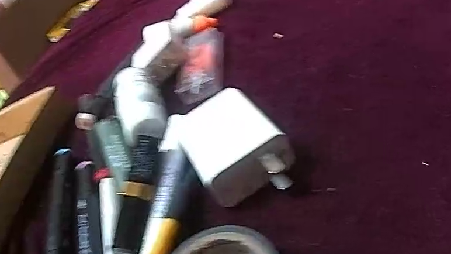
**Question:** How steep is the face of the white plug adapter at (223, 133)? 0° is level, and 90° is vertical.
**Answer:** 2 deg

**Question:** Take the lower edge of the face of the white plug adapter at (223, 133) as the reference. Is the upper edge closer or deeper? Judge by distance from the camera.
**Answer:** deeper

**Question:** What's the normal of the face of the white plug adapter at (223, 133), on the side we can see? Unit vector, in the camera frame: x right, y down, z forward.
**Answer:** [-0.42, -0.66, -0.62]

